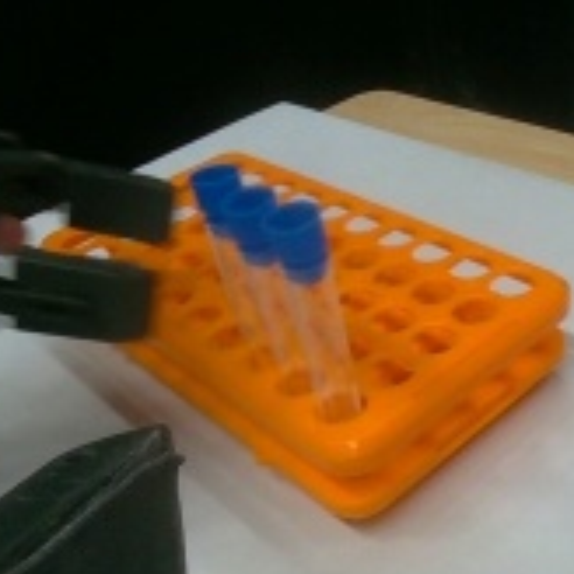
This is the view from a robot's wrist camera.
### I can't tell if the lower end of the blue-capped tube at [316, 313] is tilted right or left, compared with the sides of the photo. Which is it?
Right

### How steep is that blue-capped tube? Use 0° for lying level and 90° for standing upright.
85°

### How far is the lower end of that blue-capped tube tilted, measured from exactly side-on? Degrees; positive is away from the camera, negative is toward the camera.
39

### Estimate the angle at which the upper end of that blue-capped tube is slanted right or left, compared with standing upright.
2° right

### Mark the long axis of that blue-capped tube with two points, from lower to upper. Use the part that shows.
[340, 420] and [290, 202]

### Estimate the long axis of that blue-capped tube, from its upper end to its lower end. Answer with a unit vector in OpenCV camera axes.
[0.19, 0.79, 0.58]

